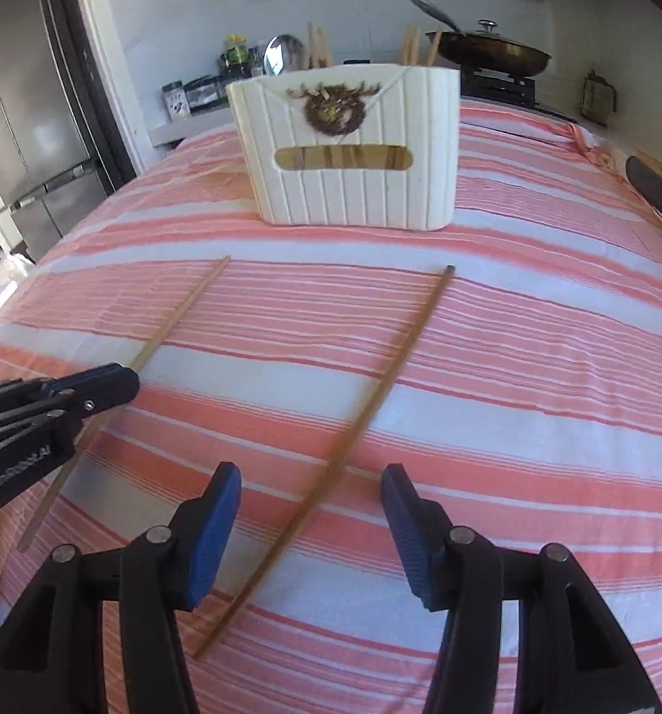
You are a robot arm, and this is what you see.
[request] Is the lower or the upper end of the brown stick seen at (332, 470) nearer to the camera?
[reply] Lower.
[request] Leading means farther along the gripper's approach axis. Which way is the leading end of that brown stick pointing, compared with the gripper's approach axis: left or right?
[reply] Right.
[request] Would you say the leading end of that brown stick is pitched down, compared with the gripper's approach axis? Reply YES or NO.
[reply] NO
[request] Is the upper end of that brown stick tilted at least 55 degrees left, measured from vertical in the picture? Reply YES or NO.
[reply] NO
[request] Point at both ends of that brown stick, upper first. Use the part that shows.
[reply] (451, 265) and (194, 659)
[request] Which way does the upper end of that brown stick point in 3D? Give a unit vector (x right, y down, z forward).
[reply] [0.52, -0.69, 0.51]
